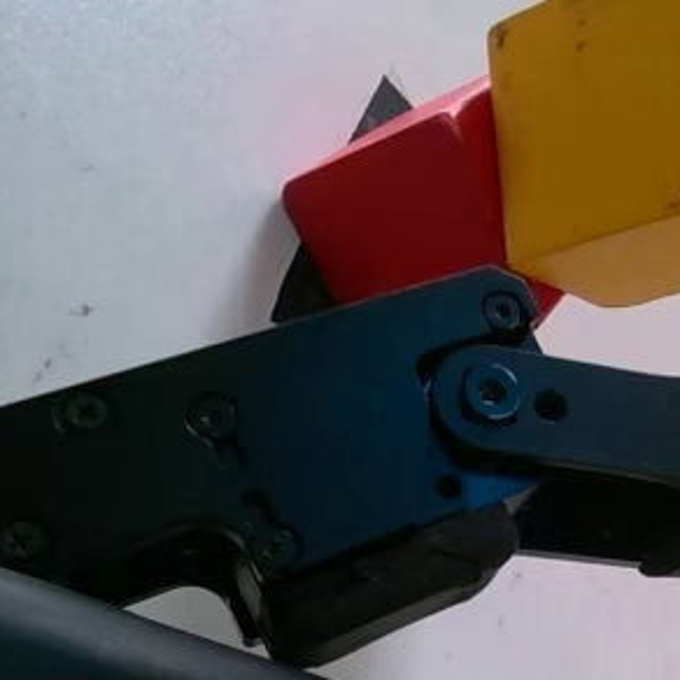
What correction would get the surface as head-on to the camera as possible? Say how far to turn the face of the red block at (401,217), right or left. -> Turn it 32 deg right.
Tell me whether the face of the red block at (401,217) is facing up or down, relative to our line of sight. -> Down.
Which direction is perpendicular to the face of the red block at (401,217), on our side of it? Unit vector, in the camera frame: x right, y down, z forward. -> [-0.55, 0.42, -0.73]
